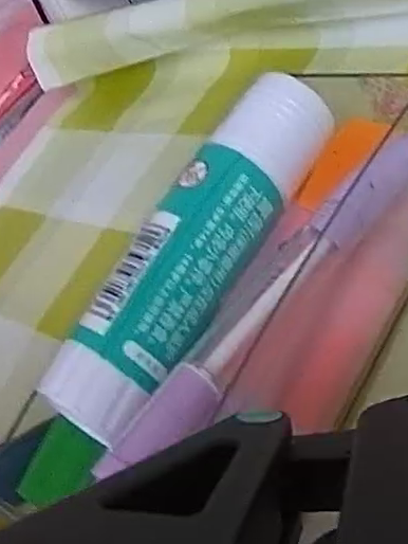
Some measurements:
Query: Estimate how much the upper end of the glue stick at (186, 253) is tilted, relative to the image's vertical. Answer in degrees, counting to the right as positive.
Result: 33
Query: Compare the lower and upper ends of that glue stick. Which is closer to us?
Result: lower
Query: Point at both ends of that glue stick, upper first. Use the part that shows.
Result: (305, 84) and (80, 429)
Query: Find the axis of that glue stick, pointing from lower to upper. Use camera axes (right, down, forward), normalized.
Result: [0.53, -0.79, 0.31]
